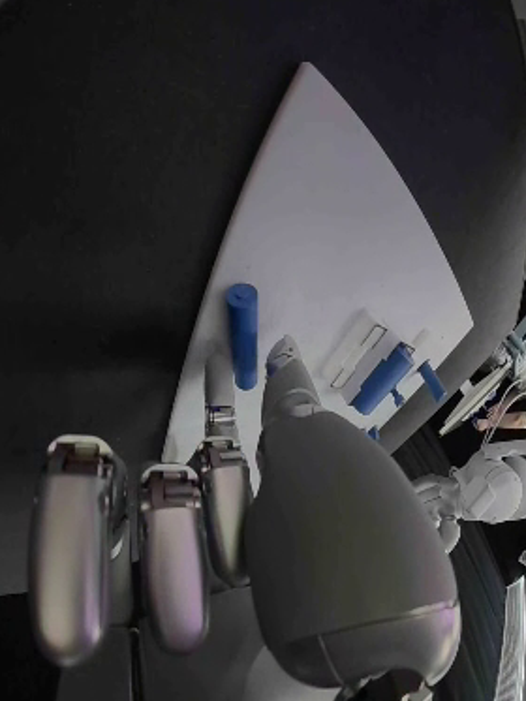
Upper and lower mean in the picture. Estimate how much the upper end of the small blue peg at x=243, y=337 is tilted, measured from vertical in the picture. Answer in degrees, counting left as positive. 3
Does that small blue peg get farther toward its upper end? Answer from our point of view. No
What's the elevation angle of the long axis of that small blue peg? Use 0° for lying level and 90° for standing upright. 5°
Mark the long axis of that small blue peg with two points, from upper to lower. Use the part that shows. x=241, y=284 and x=246, y=390
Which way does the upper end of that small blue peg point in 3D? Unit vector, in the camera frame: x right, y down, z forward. [0.00, -0.75, -0.66]
